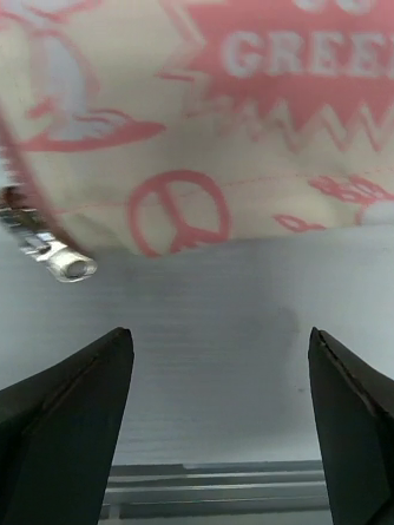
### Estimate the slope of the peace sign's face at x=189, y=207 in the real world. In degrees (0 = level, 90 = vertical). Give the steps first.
Normal (right, down, forward): (0.05, 0.45, -0.89)
Up: (0.05, 0.43, -0.90)
Result: 1°

